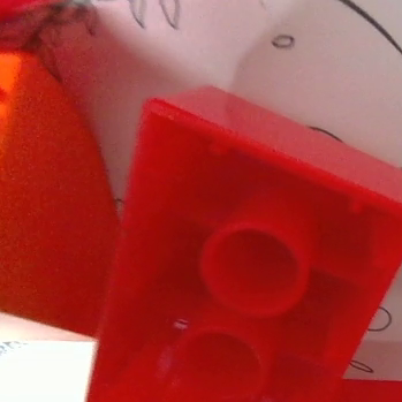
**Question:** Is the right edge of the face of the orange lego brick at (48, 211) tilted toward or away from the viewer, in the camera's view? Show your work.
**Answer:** Normal (right, down, forward): [0.91, -0.03, -0.42]
Result: away

